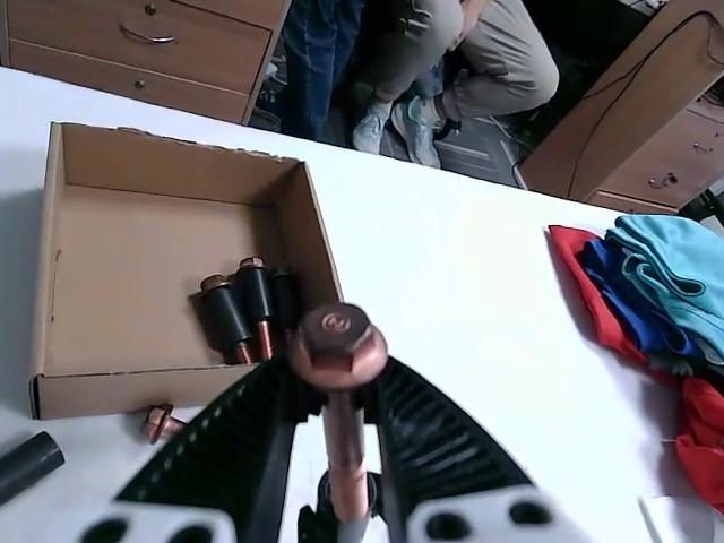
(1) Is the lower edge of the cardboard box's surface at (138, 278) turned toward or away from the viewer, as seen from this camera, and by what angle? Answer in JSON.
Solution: {"direction": "toward", "degrees": 34}
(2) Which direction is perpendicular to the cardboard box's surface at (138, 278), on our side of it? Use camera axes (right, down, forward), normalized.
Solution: x=0.42, y=-0.56, z=-0.71
